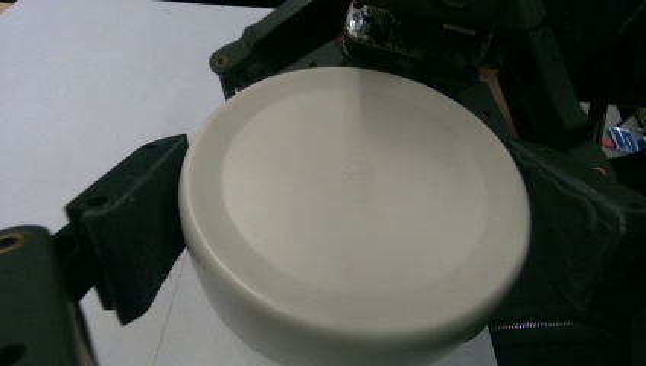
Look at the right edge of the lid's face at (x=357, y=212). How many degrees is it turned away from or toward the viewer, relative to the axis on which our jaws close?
Away by 3°.

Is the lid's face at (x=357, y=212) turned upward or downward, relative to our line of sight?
Up.

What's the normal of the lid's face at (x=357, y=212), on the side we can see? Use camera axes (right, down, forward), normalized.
x=0.06, y=-0.56, z=-0.82

